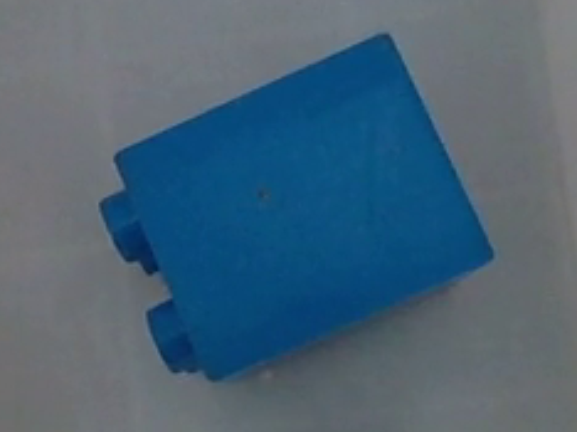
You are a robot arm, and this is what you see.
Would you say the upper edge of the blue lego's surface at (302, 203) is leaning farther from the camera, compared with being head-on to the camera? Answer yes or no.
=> Yes.
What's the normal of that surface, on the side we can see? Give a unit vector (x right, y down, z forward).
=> (-0.03, -0.16, -0.99)
